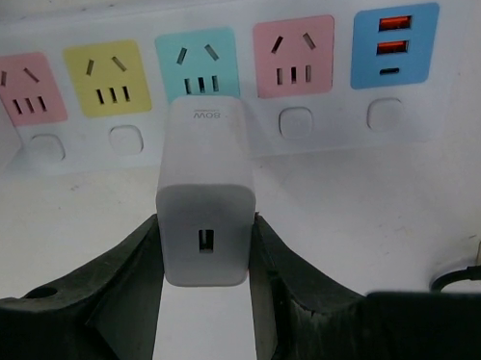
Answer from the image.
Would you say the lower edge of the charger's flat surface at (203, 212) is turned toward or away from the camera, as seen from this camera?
away
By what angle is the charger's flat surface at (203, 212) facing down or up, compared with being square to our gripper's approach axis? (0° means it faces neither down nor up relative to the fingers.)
up by 13°
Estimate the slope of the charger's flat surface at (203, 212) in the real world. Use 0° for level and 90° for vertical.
4°
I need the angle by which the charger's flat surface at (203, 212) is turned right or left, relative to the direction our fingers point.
right by 3°
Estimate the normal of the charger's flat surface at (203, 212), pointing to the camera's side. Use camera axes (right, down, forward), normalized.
x=0.08, y=0.61, z=-0.79
